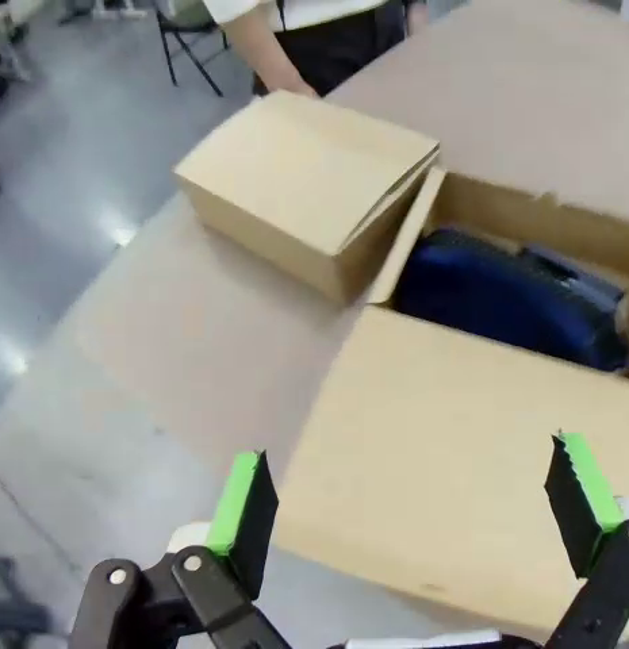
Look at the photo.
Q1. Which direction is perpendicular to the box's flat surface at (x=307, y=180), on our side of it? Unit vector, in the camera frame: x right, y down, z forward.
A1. (-0.21, -0.48, -0.85)

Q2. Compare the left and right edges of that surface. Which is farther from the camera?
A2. left

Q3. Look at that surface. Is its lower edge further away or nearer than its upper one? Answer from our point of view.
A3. nearer

